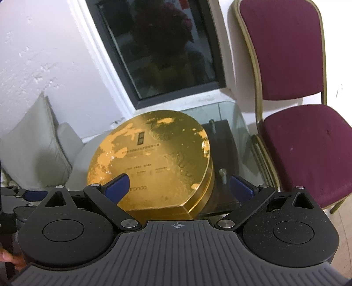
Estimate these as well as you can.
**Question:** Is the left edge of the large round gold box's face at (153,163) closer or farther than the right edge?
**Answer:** Farther.

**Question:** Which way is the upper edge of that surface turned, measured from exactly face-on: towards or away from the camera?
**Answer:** Away.

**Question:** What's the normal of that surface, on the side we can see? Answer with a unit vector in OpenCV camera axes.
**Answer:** (-0.29, -0.61, -0.74)

